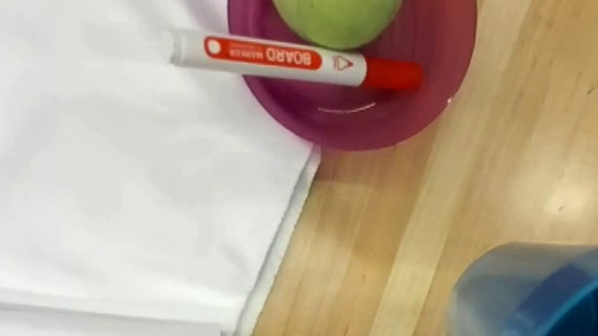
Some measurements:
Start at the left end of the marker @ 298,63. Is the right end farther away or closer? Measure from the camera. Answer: Farther away.
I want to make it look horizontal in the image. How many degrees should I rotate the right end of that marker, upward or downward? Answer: Turn it 8° up.
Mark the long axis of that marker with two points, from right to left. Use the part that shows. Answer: 421,79 and 169,46
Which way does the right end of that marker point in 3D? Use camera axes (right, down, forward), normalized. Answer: x=0.86, y=0.02, z=0.51
